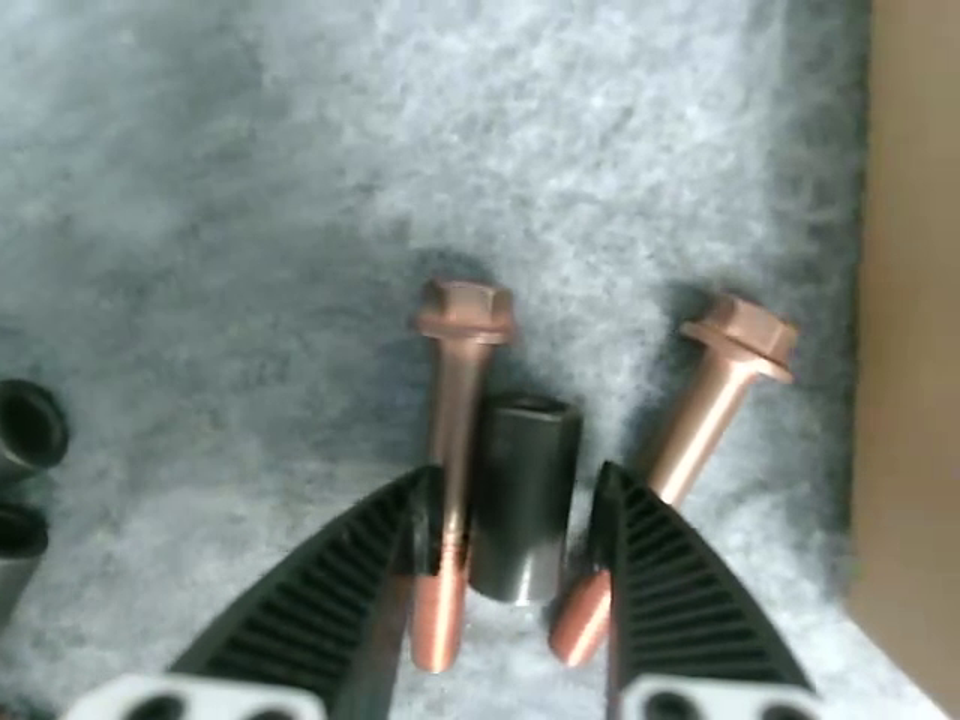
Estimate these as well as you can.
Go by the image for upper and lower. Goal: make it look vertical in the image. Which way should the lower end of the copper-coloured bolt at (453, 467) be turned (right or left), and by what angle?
turn it right by 4°
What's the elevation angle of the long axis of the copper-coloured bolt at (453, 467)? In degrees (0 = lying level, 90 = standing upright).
5°
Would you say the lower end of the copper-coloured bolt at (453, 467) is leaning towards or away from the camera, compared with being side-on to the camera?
away
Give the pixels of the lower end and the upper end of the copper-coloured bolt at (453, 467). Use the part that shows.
(439, 671) and (465, 282)
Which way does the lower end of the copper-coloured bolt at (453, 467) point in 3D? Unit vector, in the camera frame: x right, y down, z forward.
x=-0.07, y=0.98, z=0.19
